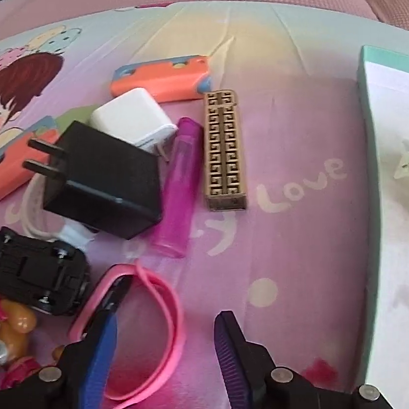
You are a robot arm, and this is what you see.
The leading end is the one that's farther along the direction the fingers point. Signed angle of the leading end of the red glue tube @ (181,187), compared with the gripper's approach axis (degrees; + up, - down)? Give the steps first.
Ends: upper (193,118); lower (168,256)
Axis, lower to upper (right, down, forward): [0.13, -0.89, 0.44]
Fingers: [-0.14, -0.14, 0.98]
Result: 56
